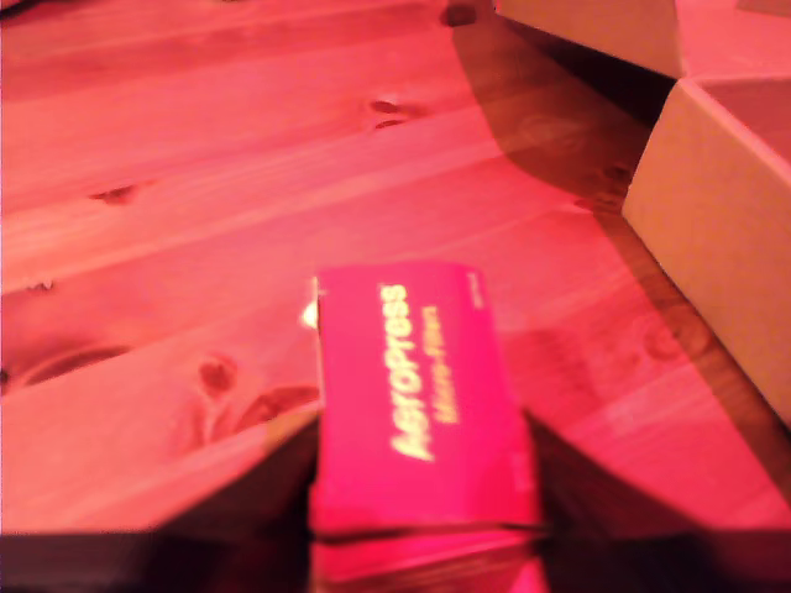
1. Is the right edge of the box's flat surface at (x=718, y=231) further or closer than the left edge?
closer
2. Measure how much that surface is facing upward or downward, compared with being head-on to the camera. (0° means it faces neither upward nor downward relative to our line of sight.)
8° downward
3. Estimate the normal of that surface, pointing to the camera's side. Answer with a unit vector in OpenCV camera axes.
x=-0.97, y=0.14, z=-0.19
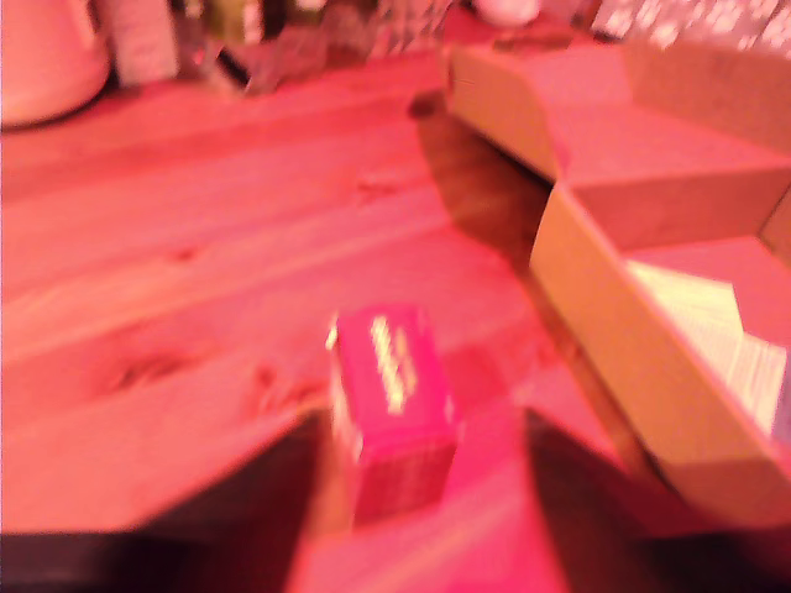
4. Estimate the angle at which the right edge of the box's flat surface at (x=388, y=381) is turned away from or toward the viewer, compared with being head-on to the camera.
7° away from the viewer
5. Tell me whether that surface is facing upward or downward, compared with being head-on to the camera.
upward
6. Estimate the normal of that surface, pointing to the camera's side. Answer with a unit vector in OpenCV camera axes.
x=0.11, y=-0.68, z=-0.73
